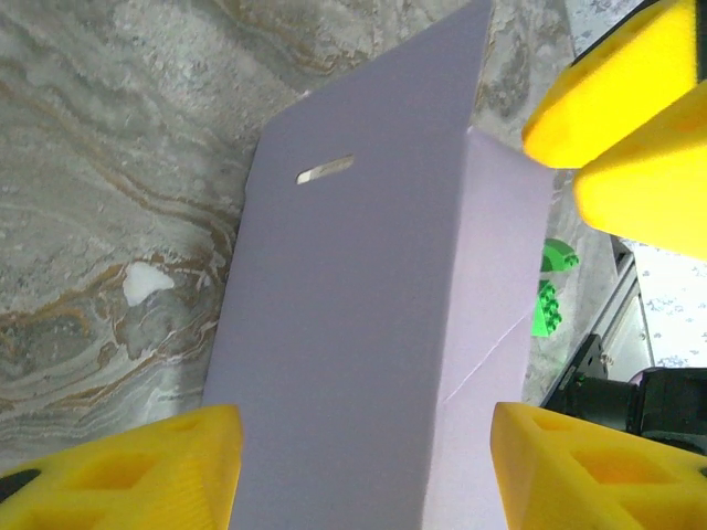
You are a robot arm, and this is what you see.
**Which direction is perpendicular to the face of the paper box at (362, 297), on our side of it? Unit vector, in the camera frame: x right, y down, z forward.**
x=-0.72, y=-0.24, z=-0.65

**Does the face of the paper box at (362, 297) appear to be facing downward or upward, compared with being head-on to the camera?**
Up

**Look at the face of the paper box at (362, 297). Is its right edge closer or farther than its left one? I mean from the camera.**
Closer

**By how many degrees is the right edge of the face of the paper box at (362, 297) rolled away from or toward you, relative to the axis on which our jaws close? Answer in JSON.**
{"direction": "toward", "degrees": 45}

